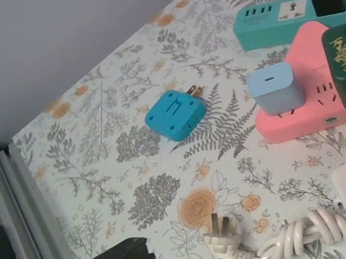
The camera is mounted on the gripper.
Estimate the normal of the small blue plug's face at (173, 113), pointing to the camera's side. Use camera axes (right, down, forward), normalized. x=-0.53, y=-0.54, z=-0.66
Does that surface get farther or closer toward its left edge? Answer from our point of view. farther
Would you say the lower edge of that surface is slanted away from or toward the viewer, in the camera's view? toward
